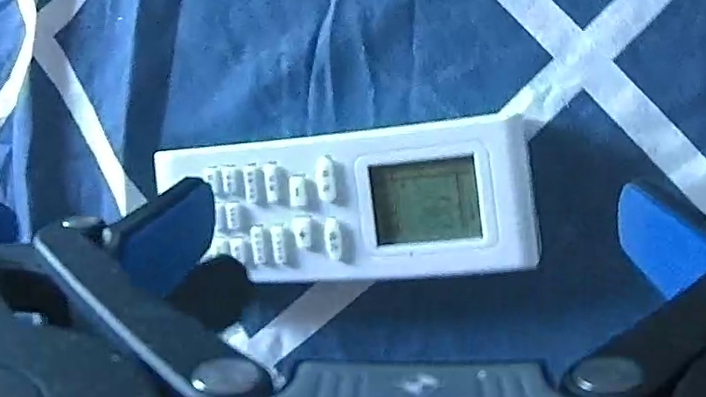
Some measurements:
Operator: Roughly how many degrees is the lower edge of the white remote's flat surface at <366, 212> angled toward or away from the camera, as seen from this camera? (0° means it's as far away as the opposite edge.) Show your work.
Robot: Normal (right, down, forward): [-0.31, 0.09, -0.95]
Result: 6° away from the camera.
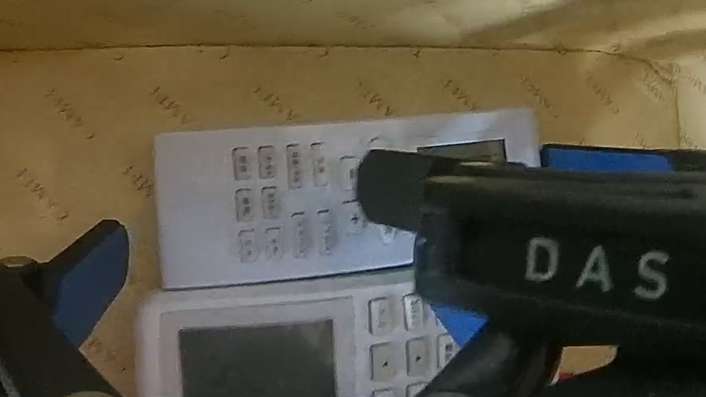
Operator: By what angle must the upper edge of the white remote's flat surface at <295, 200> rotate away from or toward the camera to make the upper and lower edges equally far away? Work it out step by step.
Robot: Normal (right, down, forward): [0.30, -0.03, -0.95]
Result: Turn it 1° toward the camera.
